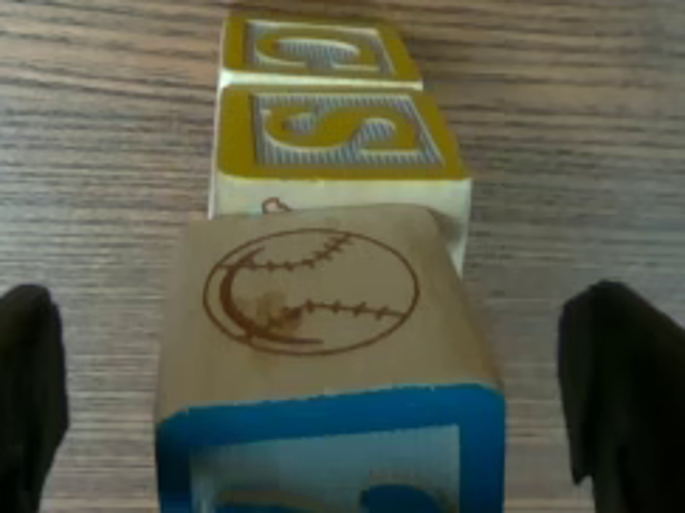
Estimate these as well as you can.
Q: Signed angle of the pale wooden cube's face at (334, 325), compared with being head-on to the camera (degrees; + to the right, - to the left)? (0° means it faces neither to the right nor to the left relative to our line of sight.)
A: -3
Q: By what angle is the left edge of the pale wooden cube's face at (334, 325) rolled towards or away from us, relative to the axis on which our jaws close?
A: Away from us by 2 deg
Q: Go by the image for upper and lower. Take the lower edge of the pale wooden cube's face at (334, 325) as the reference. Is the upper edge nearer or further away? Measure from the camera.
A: Further away
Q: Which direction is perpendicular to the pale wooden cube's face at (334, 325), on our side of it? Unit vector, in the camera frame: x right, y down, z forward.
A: x=-0.02, y=-0.82, z=-0.56
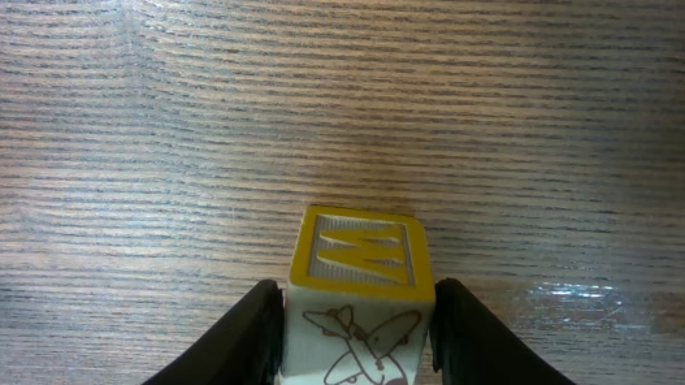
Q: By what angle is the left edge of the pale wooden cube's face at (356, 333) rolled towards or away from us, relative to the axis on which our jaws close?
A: Towards us by 1 deg
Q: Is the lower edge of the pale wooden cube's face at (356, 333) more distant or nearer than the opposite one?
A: More distant
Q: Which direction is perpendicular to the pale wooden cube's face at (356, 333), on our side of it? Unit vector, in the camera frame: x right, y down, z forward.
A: x=-0.03, y=0.39, z=-0.92
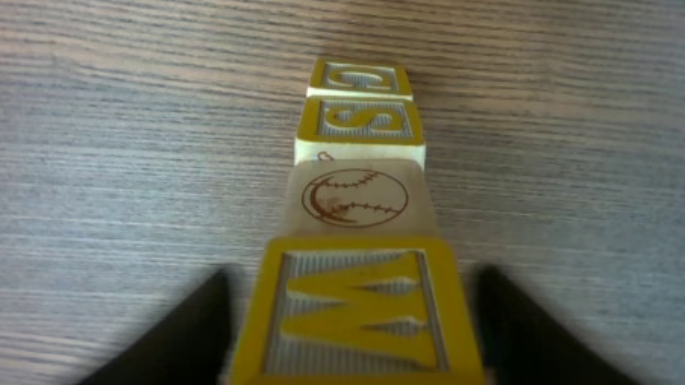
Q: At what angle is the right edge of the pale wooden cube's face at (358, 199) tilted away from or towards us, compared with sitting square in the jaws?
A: Away from us by 1 deg
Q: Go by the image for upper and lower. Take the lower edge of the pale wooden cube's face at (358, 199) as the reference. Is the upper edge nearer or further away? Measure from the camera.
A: Further away
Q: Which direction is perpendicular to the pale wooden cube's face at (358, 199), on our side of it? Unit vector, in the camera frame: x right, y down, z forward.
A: x=0.01, y=-0.83, z=-0.56
